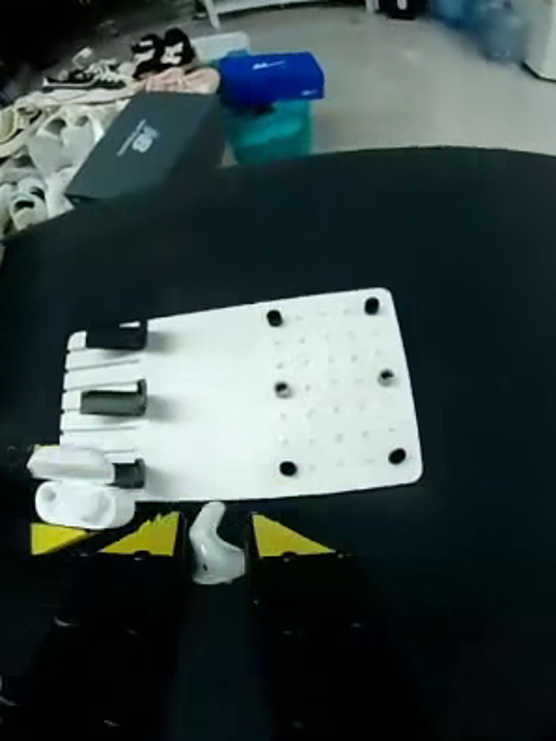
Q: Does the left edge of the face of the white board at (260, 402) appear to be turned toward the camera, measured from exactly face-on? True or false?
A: False
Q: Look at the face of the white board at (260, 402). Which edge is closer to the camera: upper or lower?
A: The lower edge
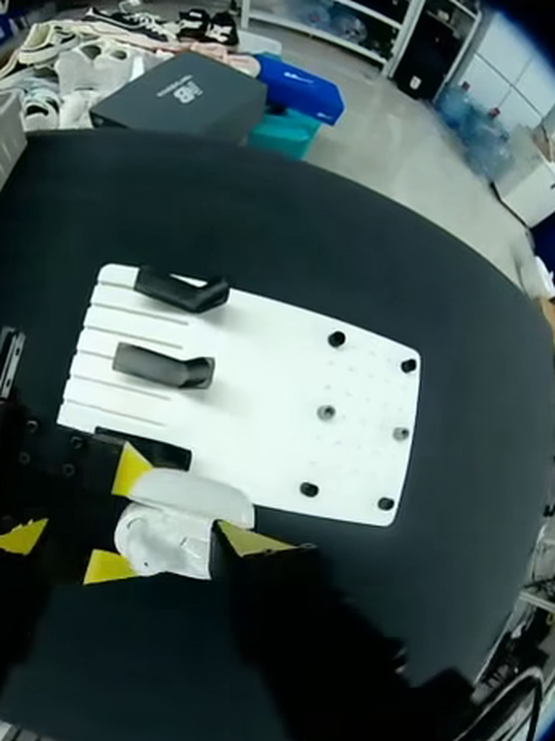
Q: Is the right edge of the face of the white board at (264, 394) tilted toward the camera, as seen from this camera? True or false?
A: False
